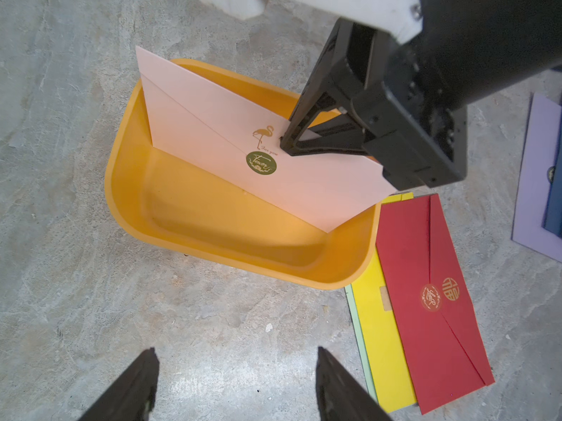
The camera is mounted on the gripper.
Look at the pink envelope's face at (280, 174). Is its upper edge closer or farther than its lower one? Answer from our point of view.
Closer.
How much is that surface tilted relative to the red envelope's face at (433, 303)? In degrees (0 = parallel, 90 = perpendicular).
78 degrees.
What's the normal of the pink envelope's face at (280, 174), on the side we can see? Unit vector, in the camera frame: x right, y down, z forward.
[-0.28, 0.83, -0.48]
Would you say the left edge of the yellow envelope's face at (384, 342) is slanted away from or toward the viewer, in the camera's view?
Toward.
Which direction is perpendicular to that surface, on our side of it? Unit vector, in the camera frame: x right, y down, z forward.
[0.31, -0.18, -0.93]
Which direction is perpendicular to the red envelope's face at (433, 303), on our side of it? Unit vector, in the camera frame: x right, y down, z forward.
[0.32, -0.19, -0.93]
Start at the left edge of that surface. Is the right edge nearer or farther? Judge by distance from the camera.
Farther.
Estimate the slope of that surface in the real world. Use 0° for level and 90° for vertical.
1 degree.
